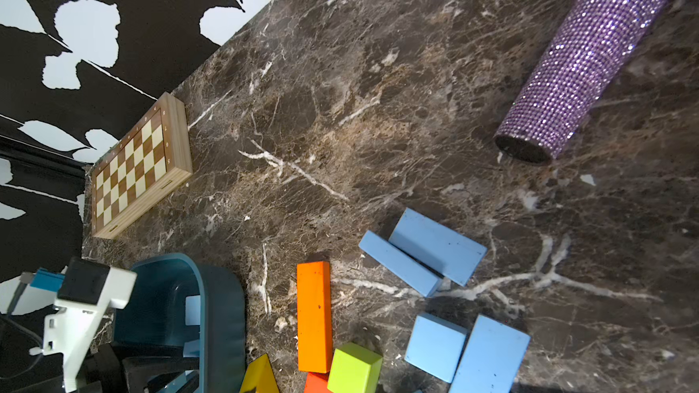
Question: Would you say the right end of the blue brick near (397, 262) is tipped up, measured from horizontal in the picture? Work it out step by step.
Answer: Ends: right (435, 291); left (363, 236)
Result: no

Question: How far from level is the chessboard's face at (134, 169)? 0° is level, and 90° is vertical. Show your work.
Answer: Normal (right, down, forward): [-0.39, -0.27, -0.88]
Up: [-0.40, -0.28, -0.88]
Result: 1°

